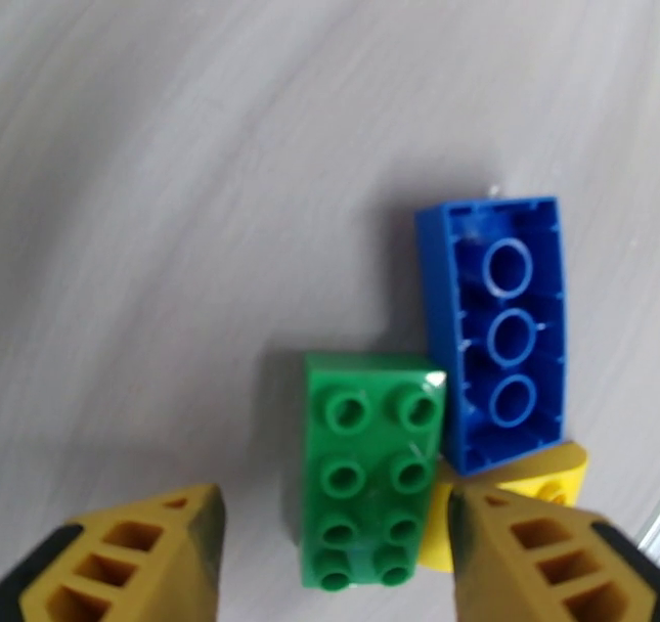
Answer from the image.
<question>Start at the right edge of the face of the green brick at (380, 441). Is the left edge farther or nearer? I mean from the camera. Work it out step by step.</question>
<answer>Normal (right, down, forward): (0.07, 0.10, -0.99)
Result: nearer</answer>
